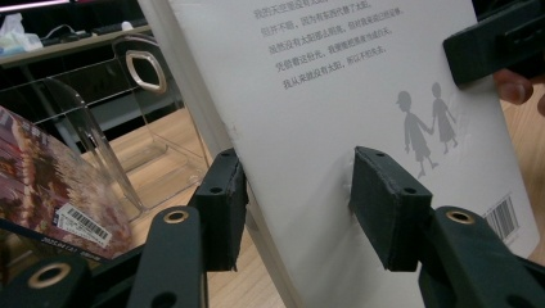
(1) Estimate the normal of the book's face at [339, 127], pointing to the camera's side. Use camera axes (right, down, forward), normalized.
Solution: [0.40, -0.04, -0.92]
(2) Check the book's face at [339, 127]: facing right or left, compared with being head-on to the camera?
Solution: Right.
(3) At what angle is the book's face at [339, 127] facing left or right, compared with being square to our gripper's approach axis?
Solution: Right by 25°.
